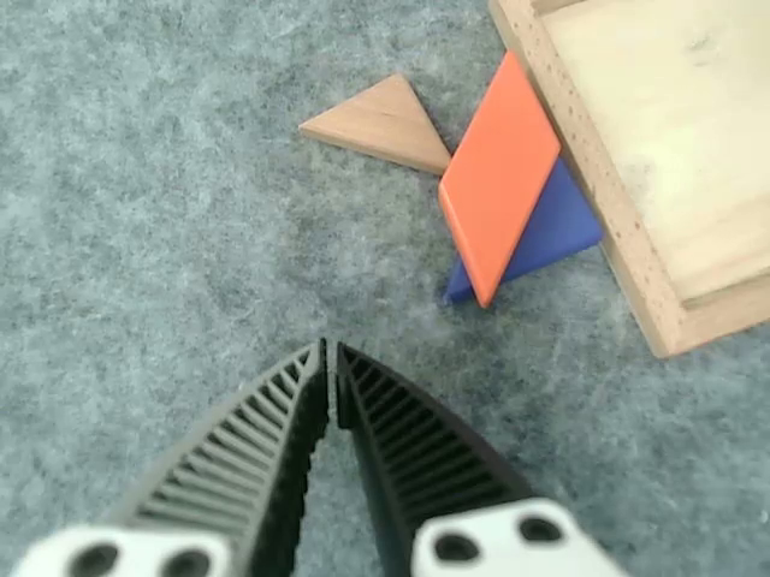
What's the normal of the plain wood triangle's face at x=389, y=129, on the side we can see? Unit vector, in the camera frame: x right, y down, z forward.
(0.01, -0.10, -0.99)
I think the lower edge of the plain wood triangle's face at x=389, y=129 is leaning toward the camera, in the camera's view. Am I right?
yes
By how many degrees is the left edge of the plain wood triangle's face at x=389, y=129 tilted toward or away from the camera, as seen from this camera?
toward the camera by 1°
